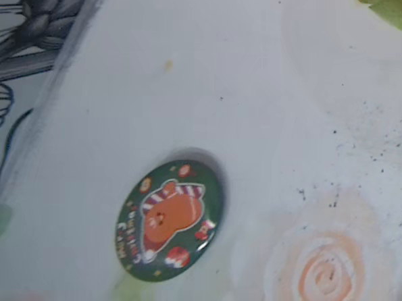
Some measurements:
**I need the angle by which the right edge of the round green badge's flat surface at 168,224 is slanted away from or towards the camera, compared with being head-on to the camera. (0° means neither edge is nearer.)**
Towards by 43°

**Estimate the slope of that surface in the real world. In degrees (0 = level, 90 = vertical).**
1°

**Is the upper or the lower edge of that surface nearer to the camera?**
Upper

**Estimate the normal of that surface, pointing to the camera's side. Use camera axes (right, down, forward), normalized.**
(-0.67, 0.08, -0.74)

